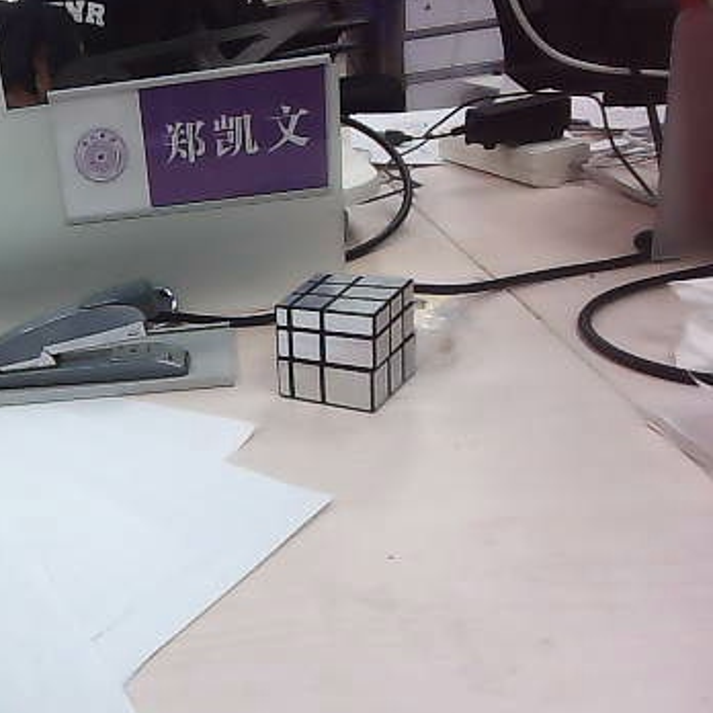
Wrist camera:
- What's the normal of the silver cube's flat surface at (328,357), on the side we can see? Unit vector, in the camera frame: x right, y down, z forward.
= (-0.51, 0.28, -0.81)
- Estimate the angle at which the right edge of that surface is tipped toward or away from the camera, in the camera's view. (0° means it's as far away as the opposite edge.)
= 33 deg toward.
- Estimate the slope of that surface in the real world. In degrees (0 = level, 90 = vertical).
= 85 deg.
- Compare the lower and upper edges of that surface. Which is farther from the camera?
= Lower.
